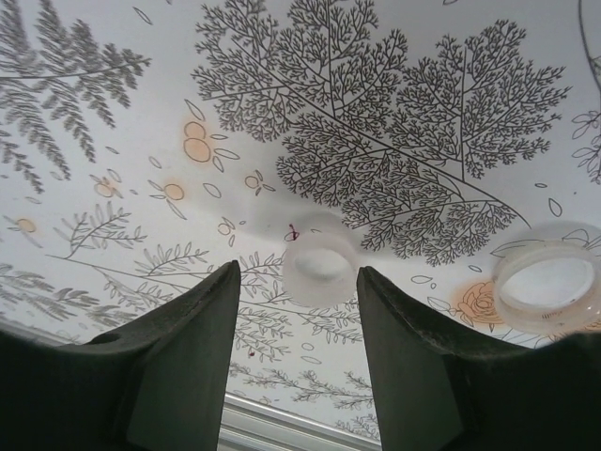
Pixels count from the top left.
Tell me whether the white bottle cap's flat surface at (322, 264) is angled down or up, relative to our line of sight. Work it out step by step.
Normal (right, down, forward): [-0.17, 0.55, -0.82]
Result: down
